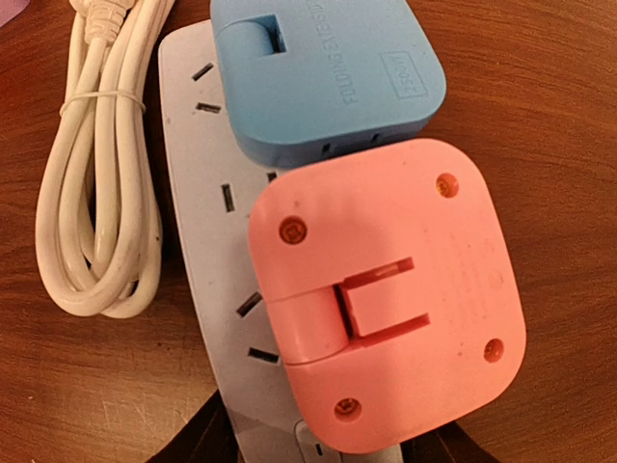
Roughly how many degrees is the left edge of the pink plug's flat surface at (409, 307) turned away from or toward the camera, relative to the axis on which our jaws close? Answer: Toward by 2°.
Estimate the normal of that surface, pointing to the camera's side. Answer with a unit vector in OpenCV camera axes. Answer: (0.01, -0.13, -0.99)
